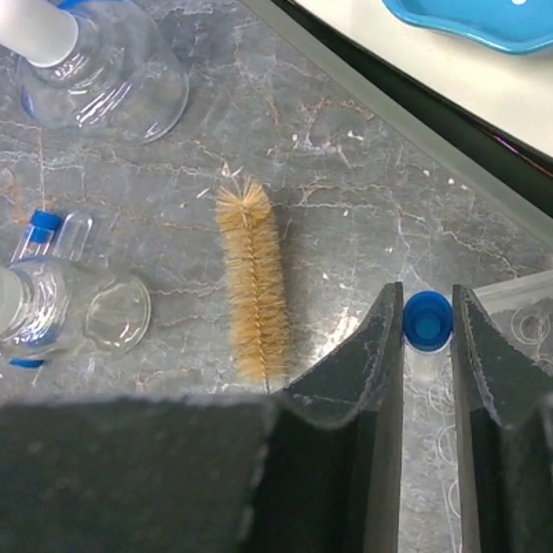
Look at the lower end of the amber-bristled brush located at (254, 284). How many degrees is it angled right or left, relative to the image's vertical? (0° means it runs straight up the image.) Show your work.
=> Ends: lower (264, 392); upper (246, 179)
Result: 5° right
